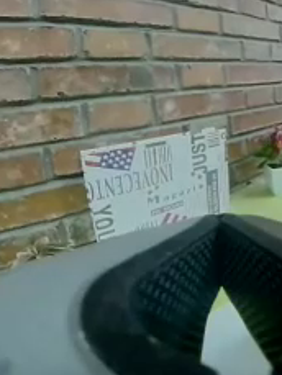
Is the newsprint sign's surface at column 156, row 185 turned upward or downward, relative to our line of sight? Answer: downward
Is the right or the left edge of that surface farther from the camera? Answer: the right edge
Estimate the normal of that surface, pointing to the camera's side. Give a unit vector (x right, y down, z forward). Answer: (0.34, 0.31, -0.89)
